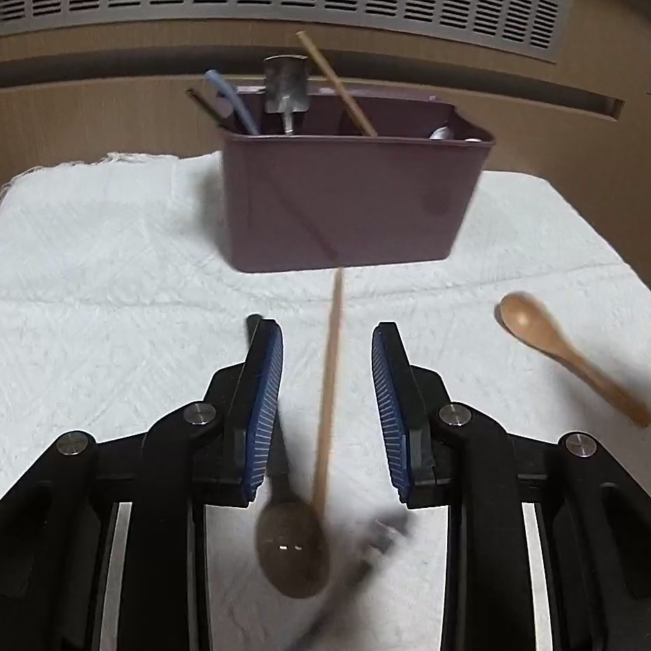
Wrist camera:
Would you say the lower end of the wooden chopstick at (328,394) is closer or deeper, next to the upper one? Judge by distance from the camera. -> closer
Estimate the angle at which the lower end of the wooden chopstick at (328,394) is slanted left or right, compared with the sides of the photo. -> 5 degrees left
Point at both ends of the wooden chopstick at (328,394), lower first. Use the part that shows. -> (316,520) and (339,267)
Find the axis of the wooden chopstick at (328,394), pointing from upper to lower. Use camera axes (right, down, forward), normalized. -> x=-0.08, y=0.75, z=-0.65
